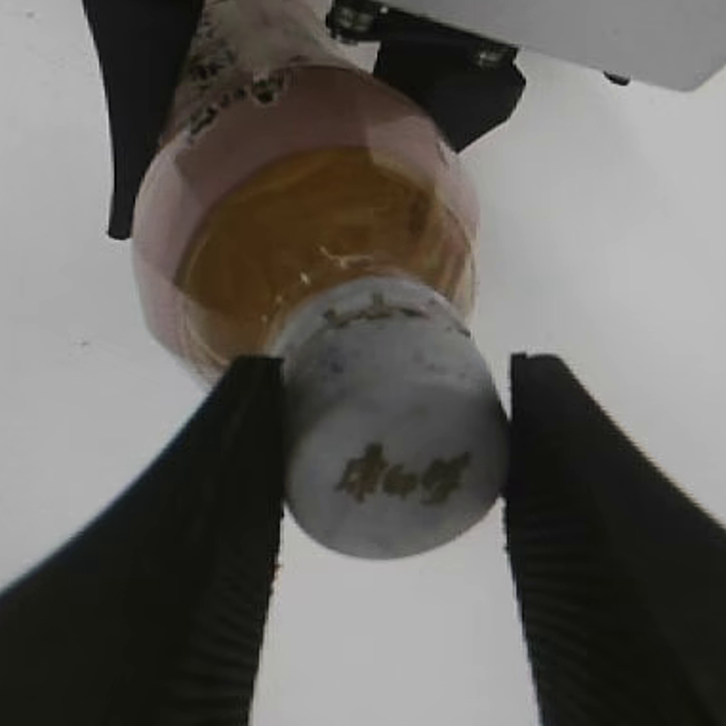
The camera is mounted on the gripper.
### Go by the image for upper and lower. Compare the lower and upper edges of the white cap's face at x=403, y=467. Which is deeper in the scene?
lower

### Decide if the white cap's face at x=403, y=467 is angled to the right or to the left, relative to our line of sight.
right

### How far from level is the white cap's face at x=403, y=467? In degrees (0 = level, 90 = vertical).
11°

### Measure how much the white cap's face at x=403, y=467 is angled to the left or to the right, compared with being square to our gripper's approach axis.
right by 6°

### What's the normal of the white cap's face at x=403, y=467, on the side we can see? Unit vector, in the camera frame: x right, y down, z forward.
x=0.09, y=0.45, z=-0.89

